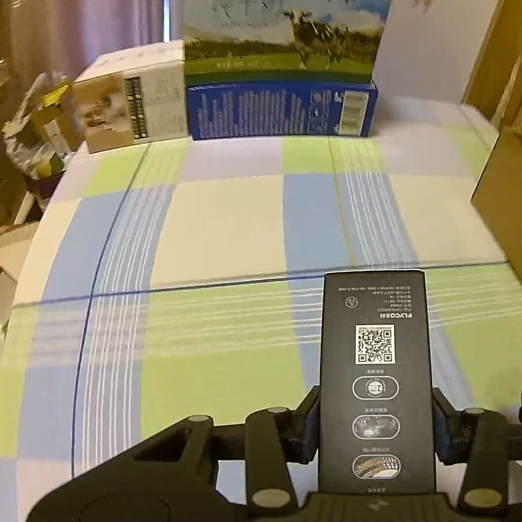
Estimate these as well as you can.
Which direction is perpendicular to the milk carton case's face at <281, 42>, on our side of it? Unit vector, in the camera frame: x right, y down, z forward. (0.03, 0.75, -0.66)
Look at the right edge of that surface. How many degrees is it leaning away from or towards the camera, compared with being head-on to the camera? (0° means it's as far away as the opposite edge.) 1 deg away
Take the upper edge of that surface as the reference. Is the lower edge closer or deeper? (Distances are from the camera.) deeper
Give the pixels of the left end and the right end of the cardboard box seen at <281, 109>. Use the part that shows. <187, 118> and <376, 110>
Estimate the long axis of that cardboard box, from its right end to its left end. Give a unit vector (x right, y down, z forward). (-1.00, 0.07, 0.05)
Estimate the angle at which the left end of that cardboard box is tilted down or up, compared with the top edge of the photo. 2 deg down
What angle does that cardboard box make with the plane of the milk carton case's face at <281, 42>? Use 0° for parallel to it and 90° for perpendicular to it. 1 deg
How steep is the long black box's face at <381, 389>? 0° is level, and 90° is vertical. 14 deg
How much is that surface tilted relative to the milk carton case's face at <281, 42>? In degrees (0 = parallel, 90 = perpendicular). 84 deg
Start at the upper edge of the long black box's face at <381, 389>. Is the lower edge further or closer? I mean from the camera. closer
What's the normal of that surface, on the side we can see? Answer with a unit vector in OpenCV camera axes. (-0.27, -0.54, -0.79)
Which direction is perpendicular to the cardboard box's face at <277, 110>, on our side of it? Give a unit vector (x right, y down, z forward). (0.02, 0.74, -0.67)
